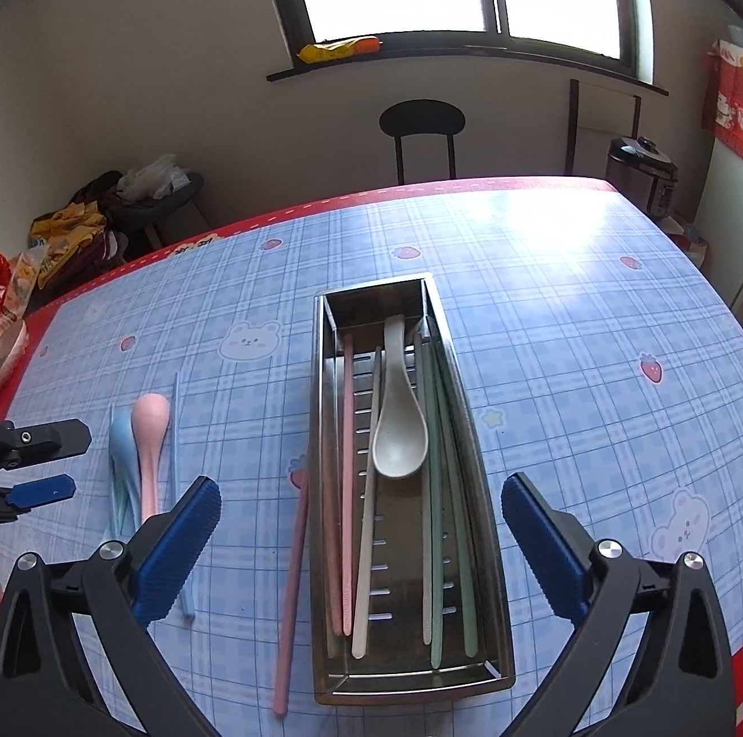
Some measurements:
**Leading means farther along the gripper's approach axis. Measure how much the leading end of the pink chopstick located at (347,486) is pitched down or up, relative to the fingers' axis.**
Up by 39°

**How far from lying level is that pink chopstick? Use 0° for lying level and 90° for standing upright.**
0°

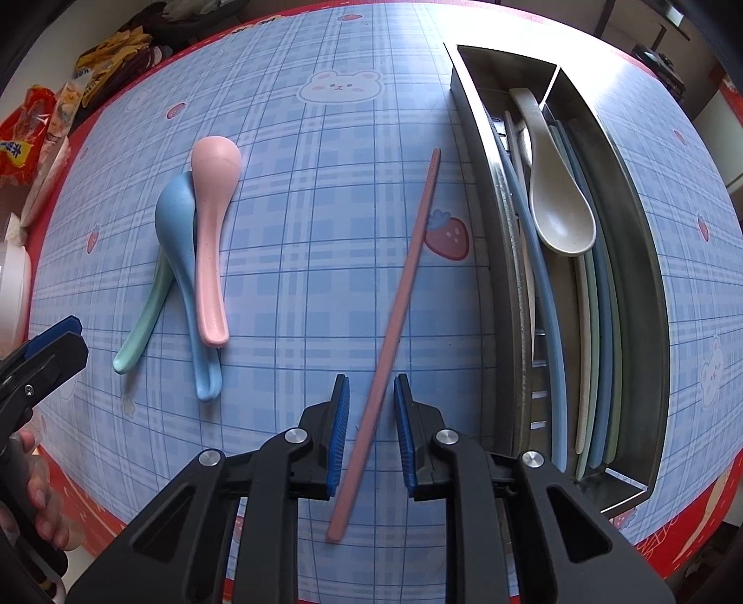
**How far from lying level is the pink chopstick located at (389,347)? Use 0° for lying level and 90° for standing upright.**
1°

